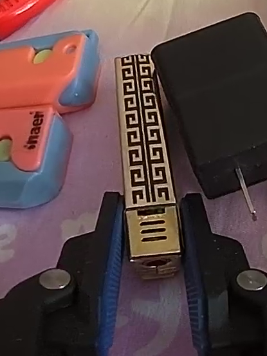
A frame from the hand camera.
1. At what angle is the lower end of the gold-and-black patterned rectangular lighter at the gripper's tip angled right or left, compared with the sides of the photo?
right by 7 degrees
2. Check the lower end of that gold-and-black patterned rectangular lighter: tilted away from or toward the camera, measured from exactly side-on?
toward the camera
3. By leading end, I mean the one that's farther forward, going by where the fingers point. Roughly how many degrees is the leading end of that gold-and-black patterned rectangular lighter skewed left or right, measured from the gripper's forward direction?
left by 8 degrees
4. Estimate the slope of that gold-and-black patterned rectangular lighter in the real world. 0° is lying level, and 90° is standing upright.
2 degrees
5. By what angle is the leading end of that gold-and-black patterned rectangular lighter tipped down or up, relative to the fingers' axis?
up by 36 degrees
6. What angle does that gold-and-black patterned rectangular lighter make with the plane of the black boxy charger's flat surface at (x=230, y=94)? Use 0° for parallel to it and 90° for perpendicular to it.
4 degrees
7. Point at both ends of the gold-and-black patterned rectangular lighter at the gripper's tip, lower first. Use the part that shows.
(x=160, y=278) and (x=132, y=55)
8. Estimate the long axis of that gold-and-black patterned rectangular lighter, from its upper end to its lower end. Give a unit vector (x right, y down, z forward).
(0.09, 0.88, -0.48)
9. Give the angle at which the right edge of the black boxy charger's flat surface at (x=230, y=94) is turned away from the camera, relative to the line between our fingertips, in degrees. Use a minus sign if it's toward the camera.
-17
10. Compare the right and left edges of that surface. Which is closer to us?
the right edge
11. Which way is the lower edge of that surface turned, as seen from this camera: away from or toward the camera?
toward the camera
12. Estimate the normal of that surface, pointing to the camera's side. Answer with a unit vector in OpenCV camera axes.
(-0.32, -0.36, -0.87)
